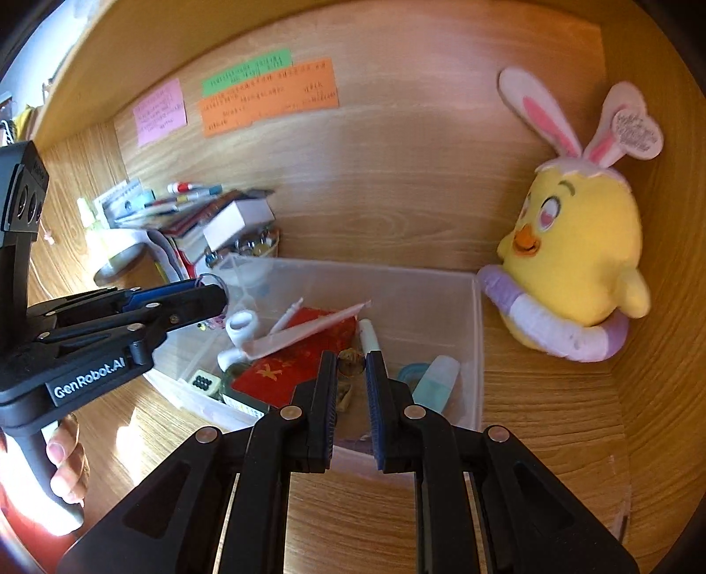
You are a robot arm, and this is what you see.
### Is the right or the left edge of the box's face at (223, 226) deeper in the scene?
Left.

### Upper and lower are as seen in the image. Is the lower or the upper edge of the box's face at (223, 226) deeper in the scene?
Lower.

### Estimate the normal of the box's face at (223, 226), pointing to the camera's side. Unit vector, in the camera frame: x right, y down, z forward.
(-0.21, 0.42, -0.88)

